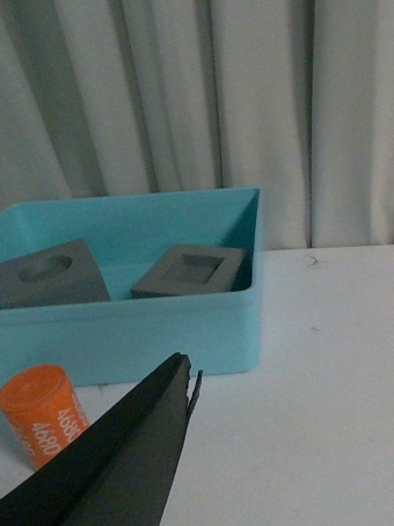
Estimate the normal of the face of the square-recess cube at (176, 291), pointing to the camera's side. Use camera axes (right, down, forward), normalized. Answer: [-0.15, -0.84, -0.52]
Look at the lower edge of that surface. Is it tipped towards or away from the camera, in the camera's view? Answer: towards
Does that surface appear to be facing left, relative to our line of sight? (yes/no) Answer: yes
